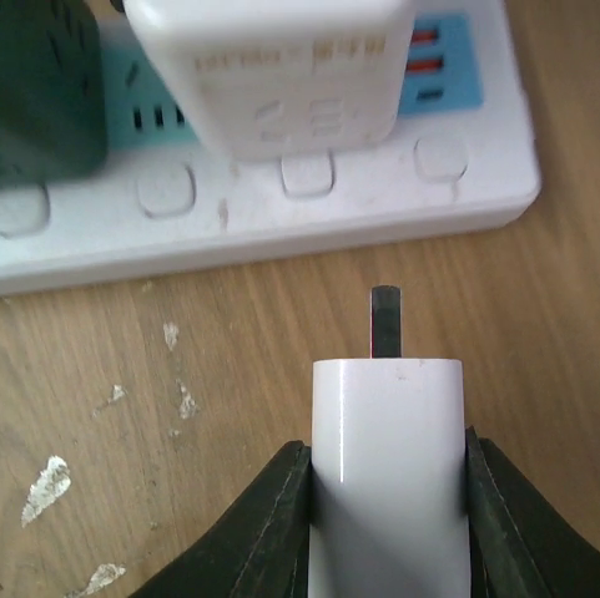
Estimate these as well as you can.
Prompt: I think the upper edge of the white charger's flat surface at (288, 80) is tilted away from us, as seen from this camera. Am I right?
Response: No

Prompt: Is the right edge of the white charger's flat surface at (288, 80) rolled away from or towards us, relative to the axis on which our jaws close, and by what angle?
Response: 9 deg away

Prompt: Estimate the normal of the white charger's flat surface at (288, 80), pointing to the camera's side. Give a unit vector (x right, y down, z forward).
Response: (0.13, 0.98, -0.18)

